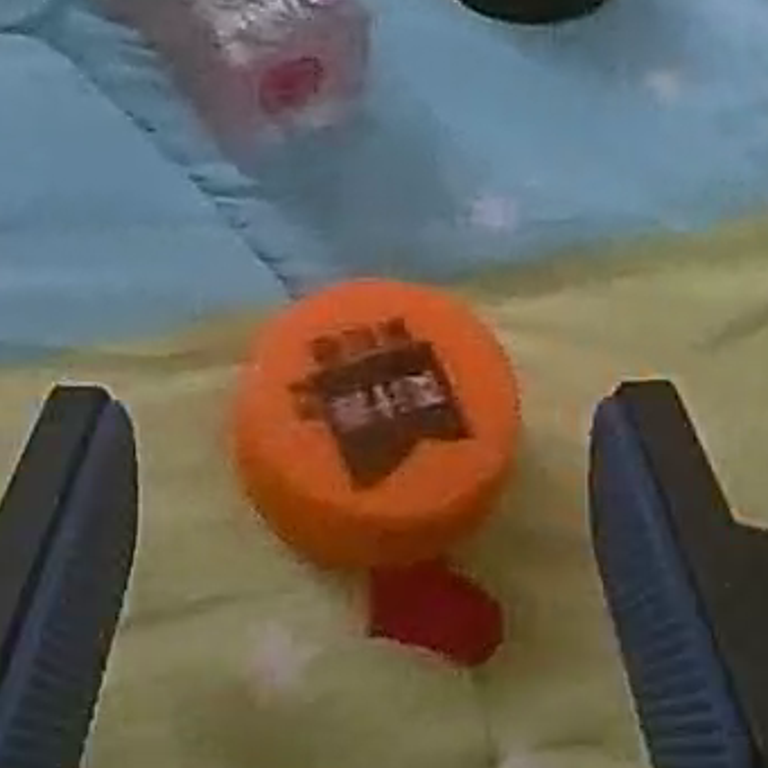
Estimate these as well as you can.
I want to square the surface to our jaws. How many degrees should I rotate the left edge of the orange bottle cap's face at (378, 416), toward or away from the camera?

Turn it 5 degrees away from the camera

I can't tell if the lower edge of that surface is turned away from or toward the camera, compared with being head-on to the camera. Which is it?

Toward the camera

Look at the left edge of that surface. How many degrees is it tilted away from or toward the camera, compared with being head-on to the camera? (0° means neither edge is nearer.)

7 degrees toward the camera

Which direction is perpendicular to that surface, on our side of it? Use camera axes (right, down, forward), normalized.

[0.11, -0.45, -0.88]

